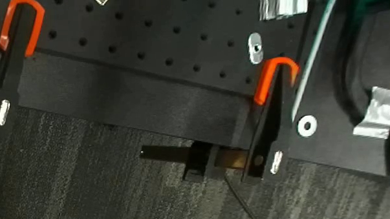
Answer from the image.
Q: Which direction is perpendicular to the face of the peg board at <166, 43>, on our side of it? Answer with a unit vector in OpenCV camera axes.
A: [0.50, 0.04, -0.87]
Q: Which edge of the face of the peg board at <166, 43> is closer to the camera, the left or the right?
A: The left edge.
